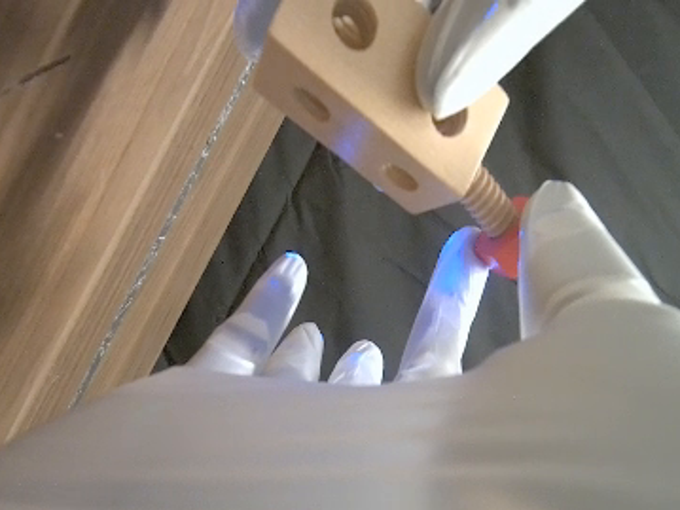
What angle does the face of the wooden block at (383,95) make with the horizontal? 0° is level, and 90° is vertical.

87°

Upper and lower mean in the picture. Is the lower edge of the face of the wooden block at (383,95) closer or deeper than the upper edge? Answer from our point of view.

closer

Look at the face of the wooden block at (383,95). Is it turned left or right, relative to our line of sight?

right

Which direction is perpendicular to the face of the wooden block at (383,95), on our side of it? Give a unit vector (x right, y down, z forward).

(0.23, -0.08, -0.97)

